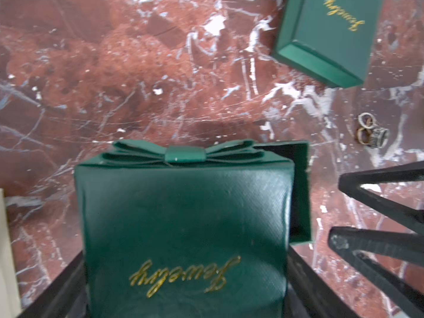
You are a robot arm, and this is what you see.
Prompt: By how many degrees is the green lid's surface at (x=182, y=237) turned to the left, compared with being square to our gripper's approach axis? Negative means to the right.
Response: -3

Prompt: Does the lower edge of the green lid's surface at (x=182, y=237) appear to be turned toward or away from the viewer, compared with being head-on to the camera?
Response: away from the viewer

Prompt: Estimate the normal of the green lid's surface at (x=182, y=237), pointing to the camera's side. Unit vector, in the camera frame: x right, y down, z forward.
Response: (0.14, 0.21, -0.97)

